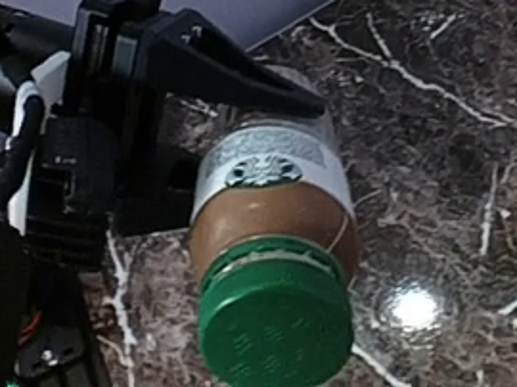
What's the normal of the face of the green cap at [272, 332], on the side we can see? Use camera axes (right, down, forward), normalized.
x=-0.01, y=0.47, z=-0.88

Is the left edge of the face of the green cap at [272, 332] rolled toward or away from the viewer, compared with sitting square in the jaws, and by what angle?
3° toward

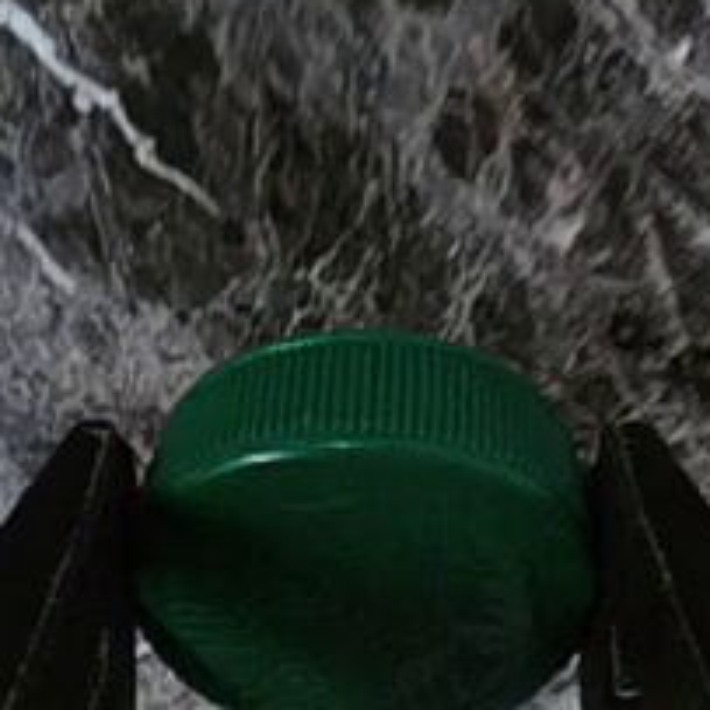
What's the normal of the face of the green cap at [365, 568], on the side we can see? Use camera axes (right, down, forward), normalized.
x=-0.06, y=0.54, z=-0.84

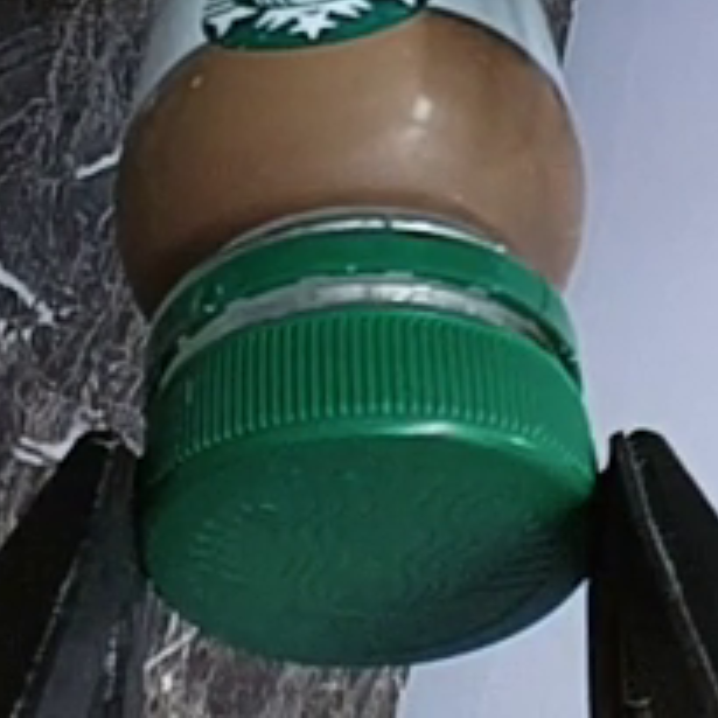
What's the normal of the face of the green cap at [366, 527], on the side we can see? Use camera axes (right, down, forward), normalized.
x=-0.01, y=0.66, z=-0.75

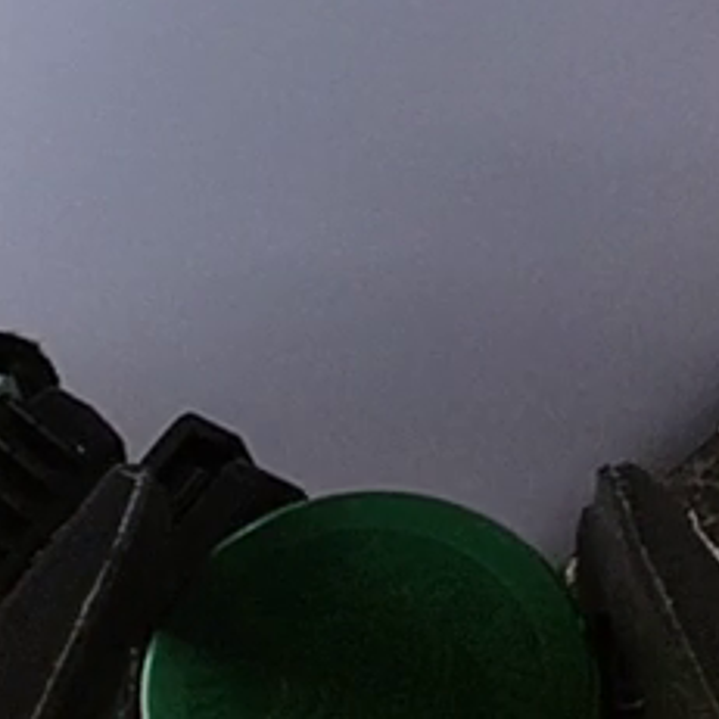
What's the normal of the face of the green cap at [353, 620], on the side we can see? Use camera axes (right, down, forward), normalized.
x=-0.10, y=-0.28, z=-0.95

